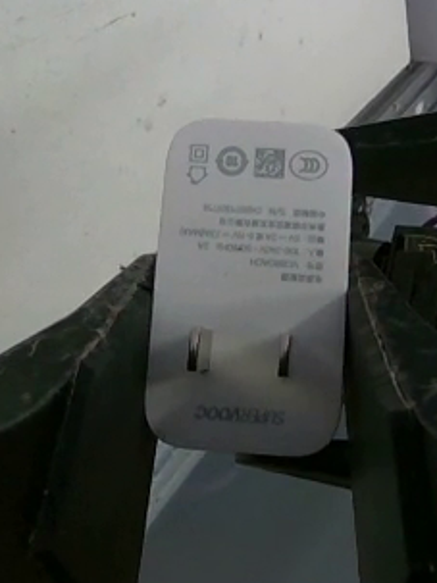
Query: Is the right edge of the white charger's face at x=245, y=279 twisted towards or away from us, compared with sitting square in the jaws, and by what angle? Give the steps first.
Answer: Normal (right, down, forward): x=-0.06, y=-0.11, z=-0.99
Line between the fingertips: x=1.00, y=0.01, z=-0.09
Result: 2 degrees away
